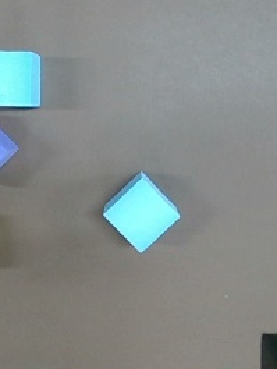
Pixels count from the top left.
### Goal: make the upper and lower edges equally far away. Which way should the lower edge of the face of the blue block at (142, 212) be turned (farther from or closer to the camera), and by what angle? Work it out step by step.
Normal (right, down, forward): [0.02, 0.08, -1.00]
Result: turn it closer to the camera by 8°

